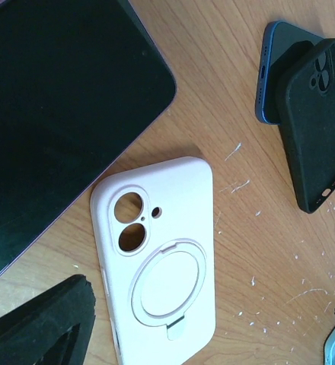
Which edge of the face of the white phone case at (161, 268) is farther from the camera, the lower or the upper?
The lower edge

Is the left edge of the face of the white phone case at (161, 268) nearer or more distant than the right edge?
Nearer

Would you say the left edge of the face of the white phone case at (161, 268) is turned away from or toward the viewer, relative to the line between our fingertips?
Toward the viewer

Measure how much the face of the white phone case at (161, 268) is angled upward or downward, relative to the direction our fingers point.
Upward by 4 degrees

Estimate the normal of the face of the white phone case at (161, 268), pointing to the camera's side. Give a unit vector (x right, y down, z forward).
(0.57, 0.25, -0.78)

